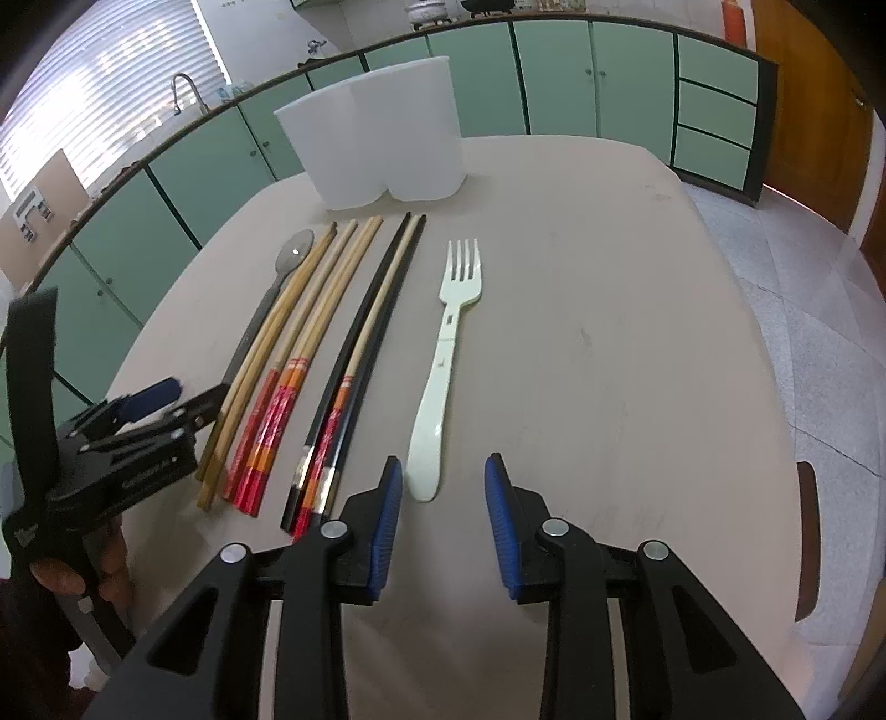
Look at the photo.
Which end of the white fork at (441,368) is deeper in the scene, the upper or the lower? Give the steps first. Ends: upper (470,237); lower (412,499)
Axis, lower to upper (right, down, forward): x=0.18, y=-0.81, z=0.55
Result: upper
